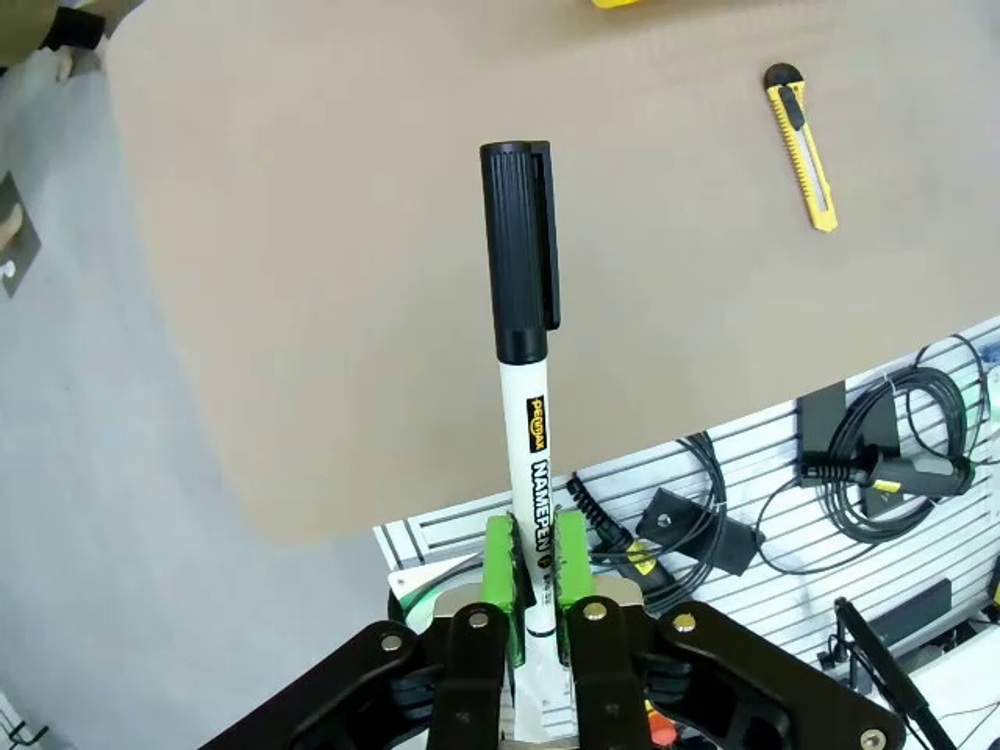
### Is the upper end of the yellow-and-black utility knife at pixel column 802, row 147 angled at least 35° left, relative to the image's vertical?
No.

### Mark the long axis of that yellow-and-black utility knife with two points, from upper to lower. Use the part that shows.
column 773, row 64 and column 826, row 231

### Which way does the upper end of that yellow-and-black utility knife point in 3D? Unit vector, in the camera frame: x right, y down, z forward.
[-0.32, -0.93, -0.19]

